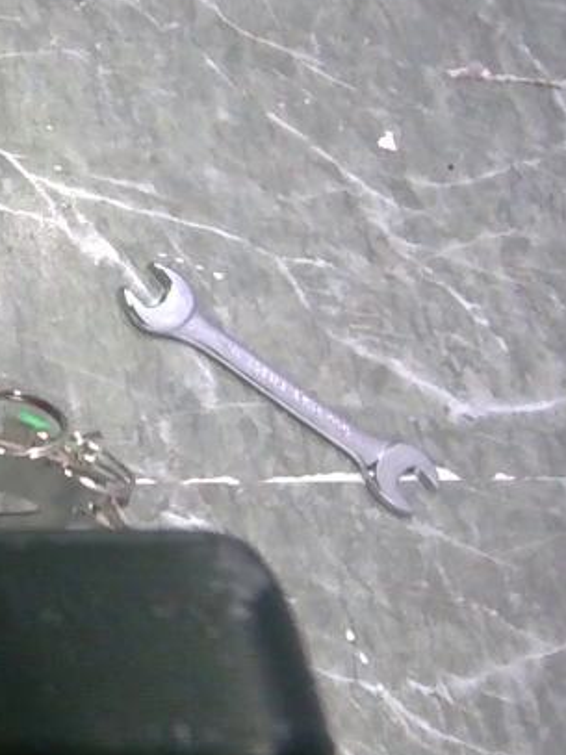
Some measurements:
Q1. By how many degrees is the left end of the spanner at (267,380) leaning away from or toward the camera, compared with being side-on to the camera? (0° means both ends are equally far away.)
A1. Toward by 21°.

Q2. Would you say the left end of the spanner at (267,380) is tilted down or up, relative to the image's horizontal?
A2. Up.

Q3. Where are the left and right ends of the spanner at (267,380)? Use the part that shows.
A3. (130,281) and (429,496)

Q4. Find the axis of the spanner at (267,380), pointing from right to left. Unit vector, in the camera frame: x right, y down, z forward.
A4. (-0.73, -0.58, -0.36)

